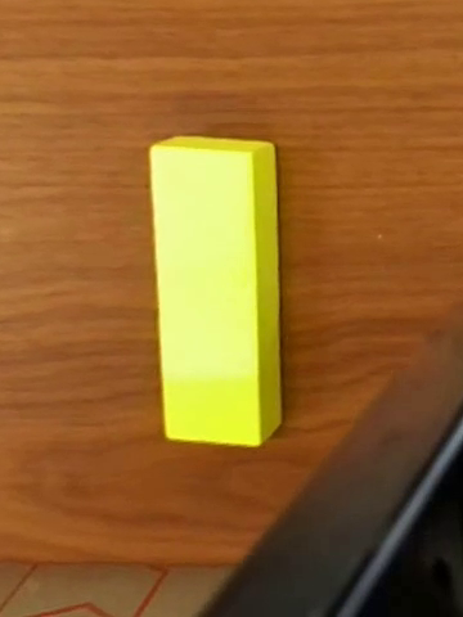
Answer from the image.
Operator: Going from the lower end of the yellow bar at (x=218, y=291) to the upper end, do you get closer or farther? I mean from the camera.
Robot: closer
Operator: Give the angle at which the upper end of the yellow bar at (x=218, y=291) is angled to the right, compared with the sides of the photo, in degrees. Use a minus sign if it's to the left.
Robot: -2
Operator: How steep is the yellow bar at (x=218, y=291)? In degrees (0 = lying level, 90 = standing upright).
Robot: 1 degree
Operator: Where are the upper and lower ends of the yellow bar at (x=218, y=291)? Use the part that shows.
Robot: (x=212, y=136) and (x=224, y=451)
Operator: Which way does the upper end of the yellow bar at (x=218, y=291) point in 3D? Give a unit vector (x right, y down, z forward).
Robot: (-0.06, -0.92, -0.39)
